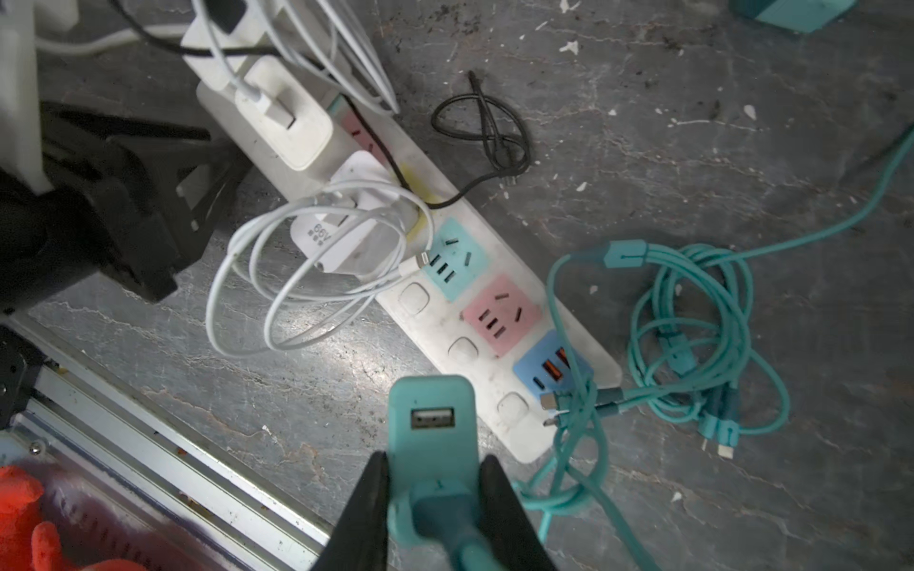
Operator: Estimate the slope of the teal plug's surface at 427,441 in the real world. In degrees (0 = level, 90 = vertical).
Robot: 26 deg.
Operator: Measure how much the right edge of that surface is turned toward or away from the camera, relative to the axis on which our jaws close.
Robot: 5 deg away.
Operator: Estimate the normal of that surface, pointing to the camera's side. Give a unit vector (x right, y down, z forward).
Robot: [0.15, -0.32, -0.93]
